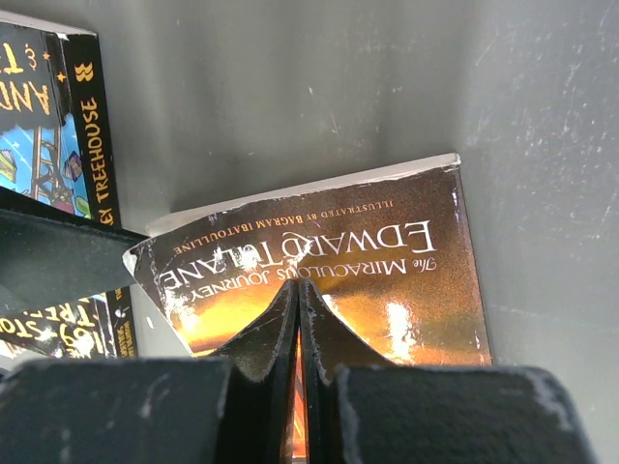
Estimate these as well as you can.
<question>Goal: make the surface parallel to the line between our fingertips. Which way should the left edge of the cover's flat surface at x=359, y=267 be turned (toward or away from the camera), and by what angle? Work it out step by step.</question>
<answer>Normal (right, down, forward): (-0.27, 0.41, -0.87)
Line between the fingertips: (1.00, 0.01, 0.01)
Result: Turn it toward the camera by 16 degrees.</answer>
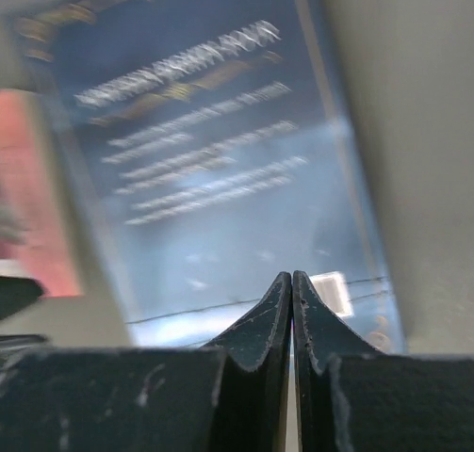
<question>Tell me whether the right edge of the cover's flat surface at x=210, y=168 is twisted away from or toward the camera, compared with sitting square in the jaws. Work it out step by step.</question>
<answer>Normal (right, down, forward): (-0.35, 0.22, -0.91)
Line between the fingertips: (0.99, 0.01, -0.16)
Result: Toward the camera.</answer>
